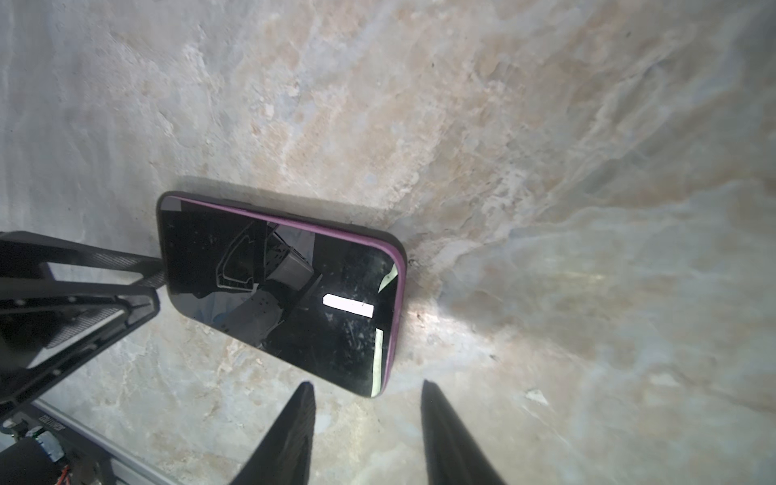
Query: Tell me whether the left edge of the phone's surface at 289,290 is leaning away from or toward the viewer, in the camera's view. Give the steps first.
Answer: Normal (right, down, forward): x=-0.28, y=0.26, z=-0.92
Result: away from the viewer
